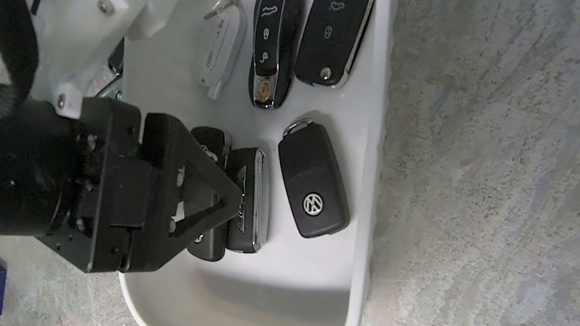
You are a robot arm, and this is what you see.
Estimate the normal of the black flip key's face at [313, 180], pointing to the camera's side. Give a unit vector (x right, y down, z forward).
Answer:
[-0.36, -0.16, -0.92]
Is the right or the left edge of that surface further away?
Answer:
The left edge
